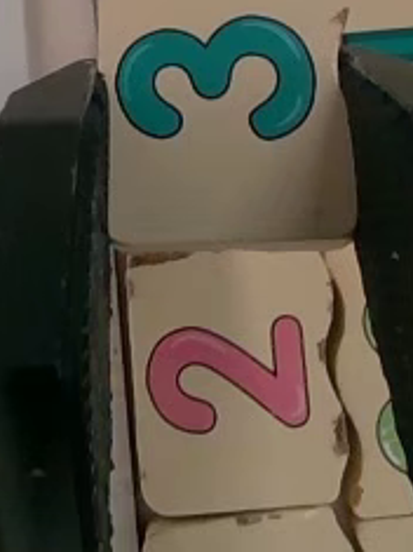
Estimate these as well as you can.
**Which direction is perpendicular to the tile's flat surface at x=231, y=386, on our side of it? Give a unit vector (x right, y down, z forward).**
(0.05, 0.10, -0.99)

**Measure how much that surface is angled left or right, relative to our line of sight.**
right by 4 degrees

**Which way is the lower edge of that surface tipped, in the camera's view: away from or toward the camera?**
away

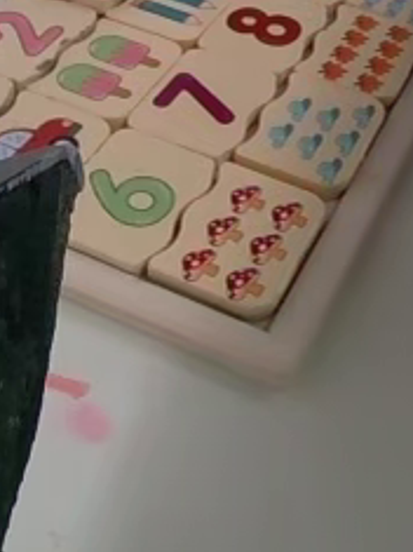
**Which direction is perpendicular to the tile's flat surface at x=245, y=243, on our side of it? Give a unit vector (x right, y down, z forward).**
(0.03, -0.61, -0.79)

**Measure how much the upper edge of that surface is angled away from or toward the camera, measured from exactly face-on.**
away by 40 degrees

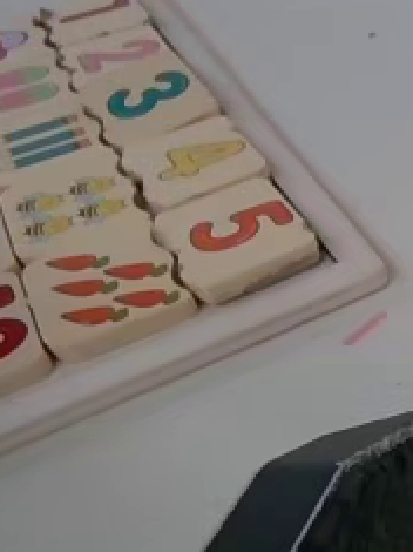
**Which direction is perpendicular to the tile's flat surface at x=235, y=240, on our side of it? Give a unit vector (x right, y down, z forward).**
(-0.32, -0.77, -0.54)

